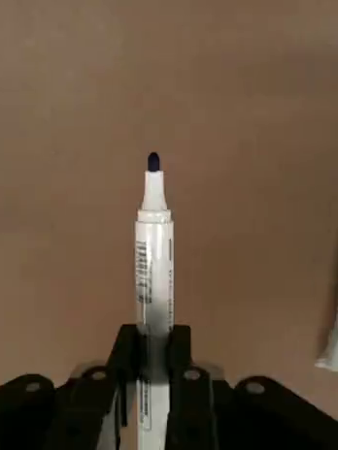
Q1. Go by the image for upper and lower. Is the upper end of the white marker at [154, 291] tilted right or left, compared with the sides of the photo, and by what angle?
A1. 0°.

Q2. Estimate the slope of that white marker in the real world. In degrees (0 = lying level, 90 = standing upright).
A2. 22°.

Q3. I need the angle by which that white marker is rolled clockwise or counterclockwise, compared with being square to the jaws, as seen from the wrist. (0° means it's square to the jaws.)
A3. 0°.

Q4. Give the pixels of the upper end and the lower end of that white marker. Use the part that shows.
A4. [154, 152] and [155, 449]

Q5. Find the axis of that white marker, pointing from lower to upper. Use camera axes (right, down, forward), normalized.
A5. (0.00, -1.00, -0.01)

